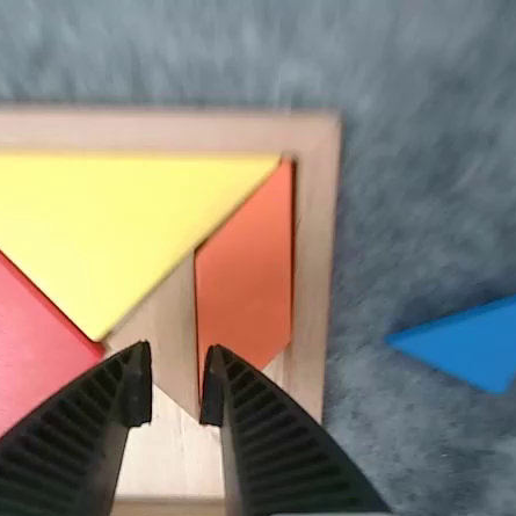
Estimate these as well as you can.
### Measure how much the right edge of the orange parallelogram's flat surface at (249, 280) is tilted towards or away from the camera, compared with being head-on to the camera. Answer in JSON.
{"direction": "away", "degrees": 7}

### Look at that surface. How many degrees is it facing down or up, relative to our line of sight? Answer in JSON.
{"direction": "down", "degrees": 11}

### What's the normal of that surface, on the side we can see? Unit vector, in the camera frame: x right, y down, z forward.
[0.13, 0.15, -0.98]

